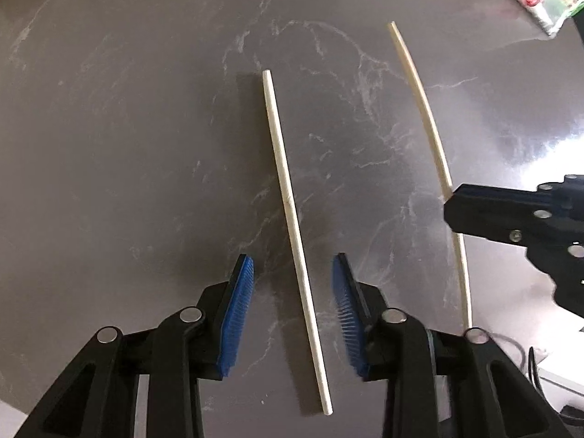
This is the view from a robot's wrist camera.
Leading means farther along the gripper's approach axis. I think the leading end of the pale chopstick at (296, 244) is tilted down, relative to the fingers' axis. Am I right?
No.
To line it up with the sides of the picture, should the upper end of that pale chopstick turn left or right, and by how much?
Turn it 10 degrees right.
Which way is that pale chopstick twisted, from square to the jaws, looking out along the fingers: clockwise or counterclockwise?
Counterclockwise.
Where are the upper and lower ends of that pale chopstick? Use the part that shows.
(265, 70) and (328, 415)
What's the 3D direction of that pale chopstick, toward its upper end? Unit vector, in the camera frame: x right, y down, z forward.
x=-0.18, y=-0.98, z=-0.03
